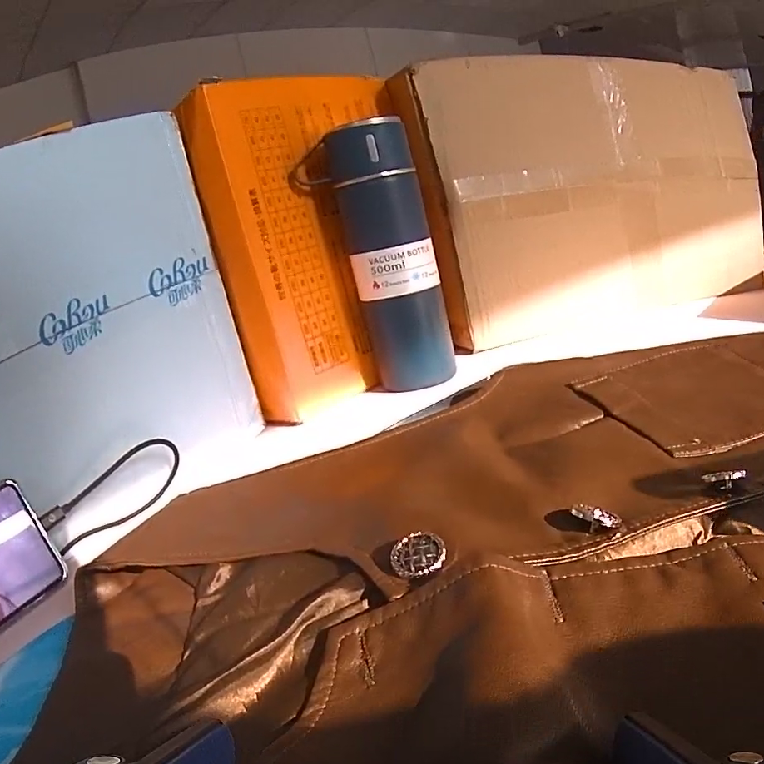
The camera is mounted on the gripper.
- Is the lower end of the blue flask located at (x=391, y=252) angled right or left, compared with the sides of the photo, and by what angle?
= right by 12 degrees
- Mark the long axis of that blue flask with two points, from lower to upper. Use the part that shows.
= (x=419, y=388) and (x=363, y=119)
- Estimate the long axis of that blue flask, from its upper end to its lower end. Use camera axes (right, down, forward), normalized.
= (0.21, 0.94, 0.28)
